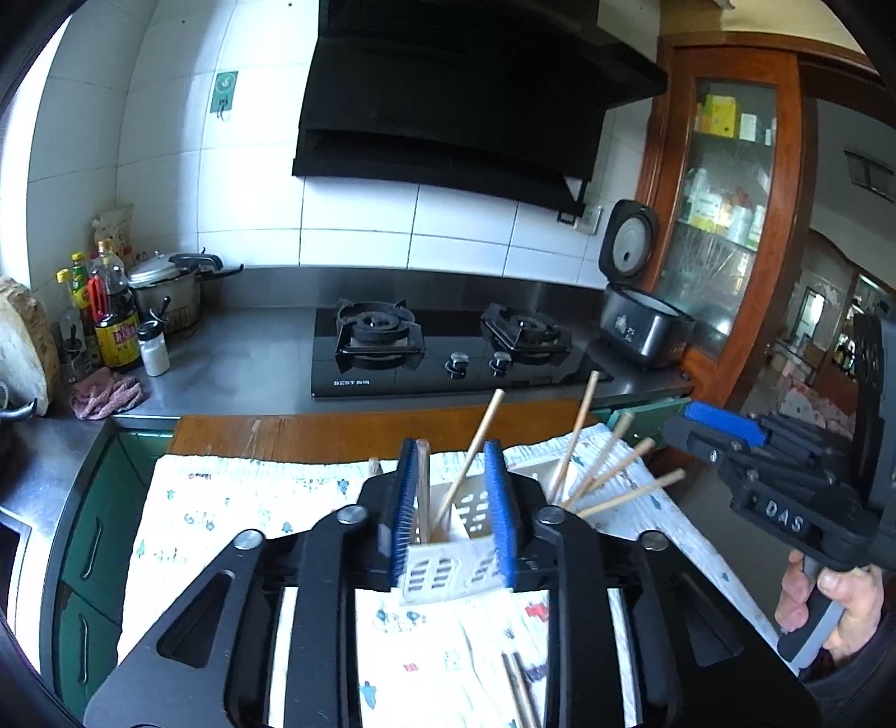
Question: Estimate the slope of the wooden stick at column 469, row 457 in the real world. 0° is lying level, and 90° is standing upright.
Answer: 61°

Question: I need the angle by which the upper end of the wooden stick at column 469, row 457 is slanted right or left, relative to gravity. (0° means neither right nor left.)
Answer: 12° right

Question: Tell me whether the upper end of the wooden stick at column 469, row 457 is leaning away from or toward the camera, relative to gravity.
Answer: away

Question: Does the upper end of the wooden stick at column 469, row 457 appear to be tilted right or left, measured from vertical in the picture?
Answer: right

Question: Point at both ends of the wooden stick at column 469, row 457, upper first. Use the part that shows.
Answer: column 501, row 389 and column 436, row 524

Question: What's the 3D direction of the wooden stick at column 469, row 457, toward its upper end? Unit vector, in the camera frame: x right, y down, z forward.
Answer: [0.41, -0.91, -0.03]

